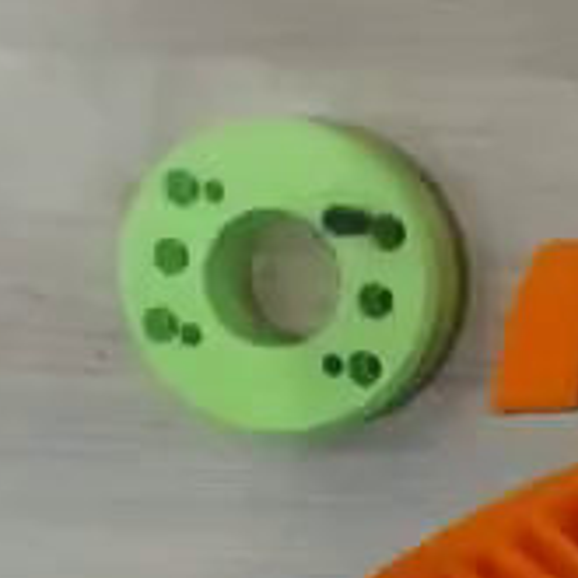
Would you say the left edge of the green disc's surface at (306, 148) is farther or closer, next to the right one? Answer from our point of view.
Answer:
farther
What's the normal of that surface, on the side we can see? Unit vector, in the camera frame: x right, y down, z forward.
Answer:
(-0.46, 0.03, -0.89)
